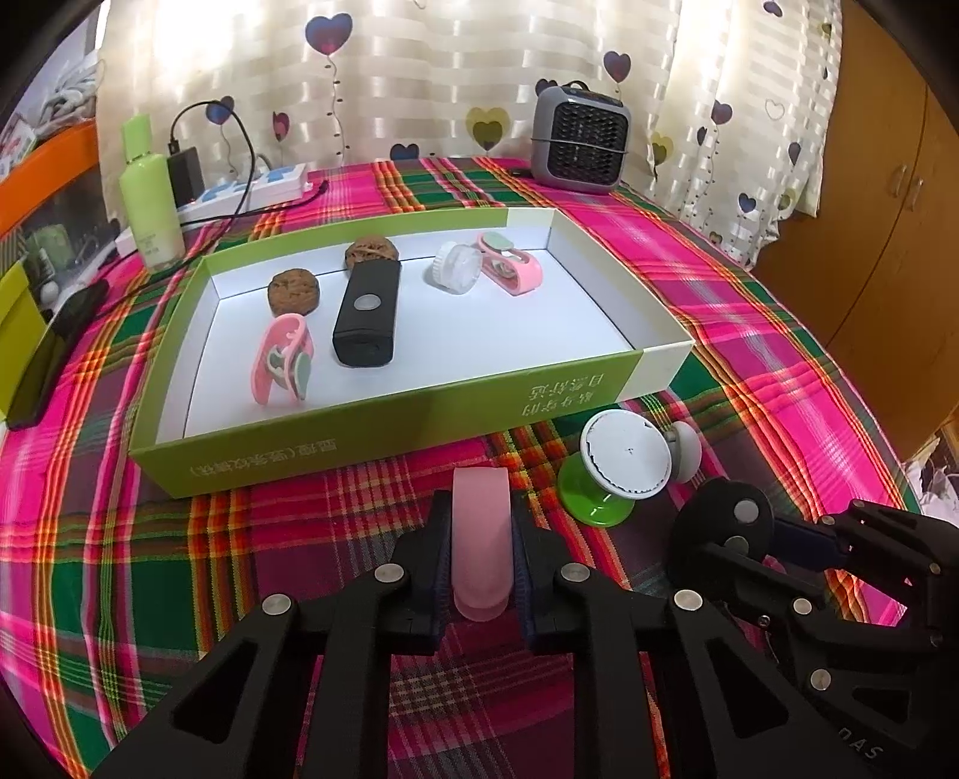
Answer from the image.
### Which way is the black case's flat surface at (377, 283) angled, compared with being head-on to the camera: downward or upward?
Up

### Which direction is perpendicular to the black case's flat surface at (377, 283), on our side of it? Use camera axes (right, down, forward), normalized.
[0.11, -0.64, -0.76]

